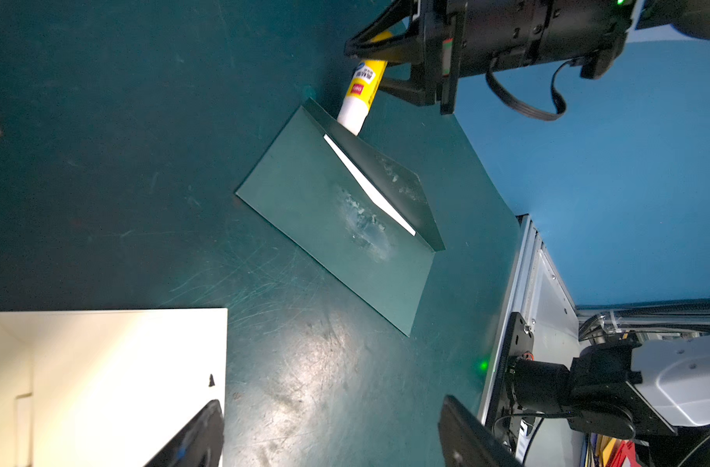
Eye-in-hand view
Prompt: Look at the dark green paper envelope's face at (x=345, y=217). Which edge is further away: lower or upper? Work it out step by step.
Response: Normal (right, down, forward): [0.63, -0.19, -0.75]
Result: Upper

